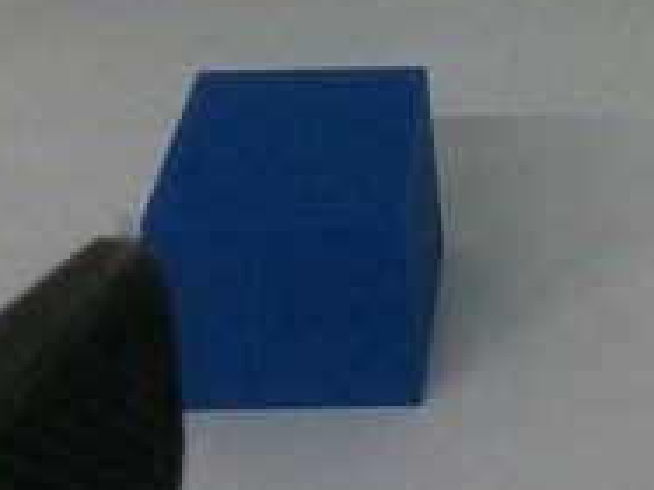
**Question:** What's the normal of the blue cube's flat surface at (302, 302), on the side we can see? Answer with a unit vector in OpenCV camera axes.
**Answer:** (-0.10, 0.70, -0.70)

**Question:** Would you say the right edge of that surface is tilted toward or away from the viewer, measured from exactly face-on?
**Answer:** toward the viewer

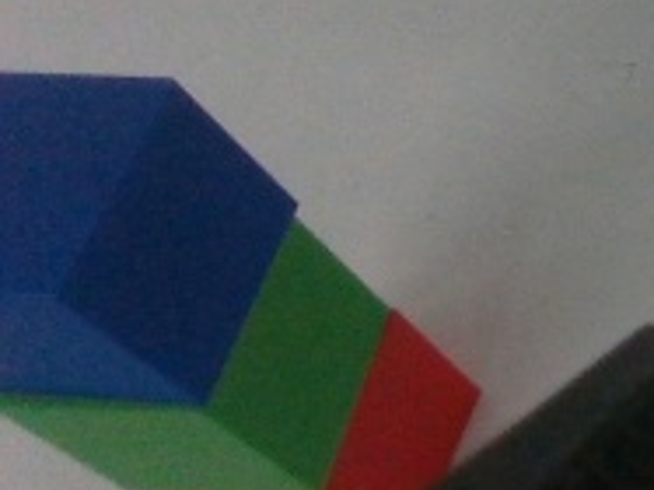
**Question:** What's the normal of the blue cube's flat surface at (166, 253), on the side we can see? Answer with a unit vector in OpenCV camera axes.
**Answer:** (0.76, 0.01, -0.65)

